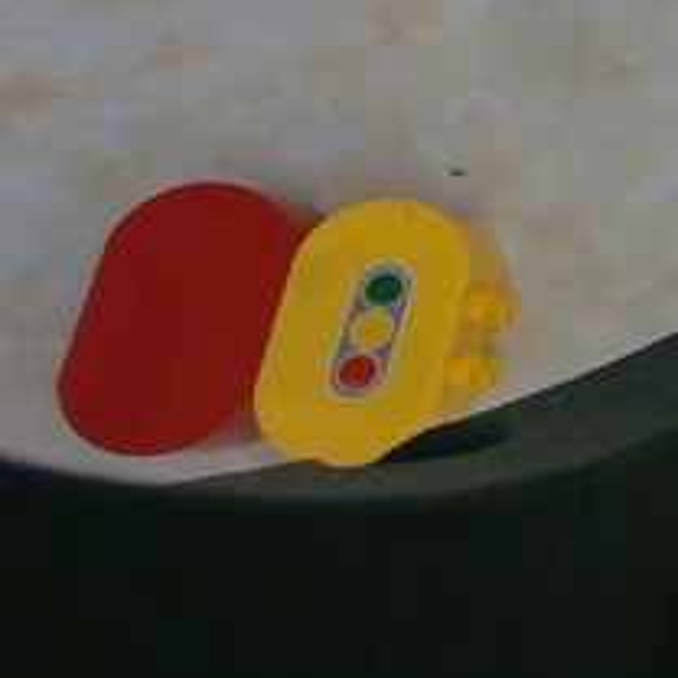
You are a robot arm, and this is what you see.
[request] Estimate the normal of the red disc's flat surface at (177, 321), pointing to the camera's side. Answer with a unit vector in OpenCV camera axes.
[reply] (-0.33, -0.07, -0.94)
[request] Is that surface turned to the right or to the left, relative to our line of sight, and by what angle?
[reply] left by 23°
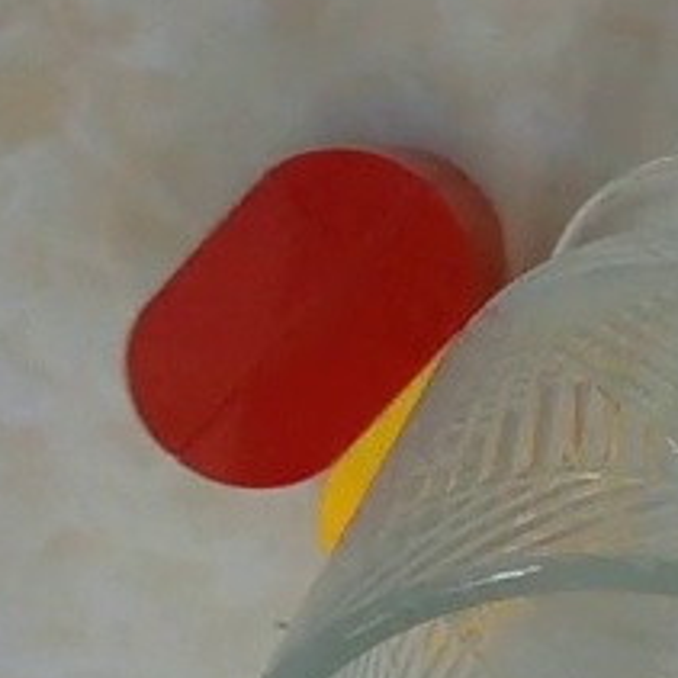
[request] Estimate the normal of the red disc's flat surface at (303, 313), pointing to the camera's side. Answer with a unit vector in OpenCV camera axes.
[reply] (-0.31, 0.15, -0.94)
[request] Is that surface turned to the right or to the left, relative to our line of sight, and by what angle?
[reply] left by 19°
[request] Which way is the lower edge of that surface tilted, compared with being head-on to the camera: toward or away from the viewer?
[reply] away
